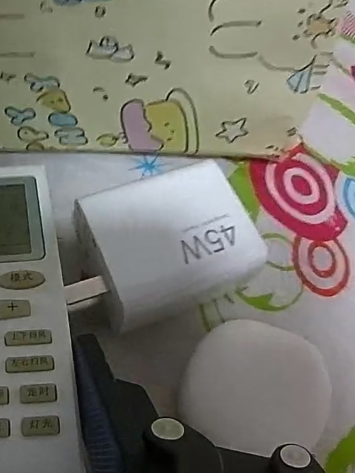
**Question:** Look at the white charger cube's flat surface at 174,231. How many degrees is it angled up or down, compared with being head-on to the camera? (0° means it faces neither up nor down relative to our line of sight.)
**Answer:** Up by 31°.

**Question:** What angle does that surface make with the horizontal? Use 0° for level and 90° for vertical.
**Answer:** 0°.

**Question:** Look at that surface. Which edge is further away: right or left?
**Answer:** The right edge.

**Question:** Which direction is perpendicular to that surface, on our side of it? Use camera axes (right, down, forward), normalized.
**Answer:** (0.21, -0.49, -0.85)

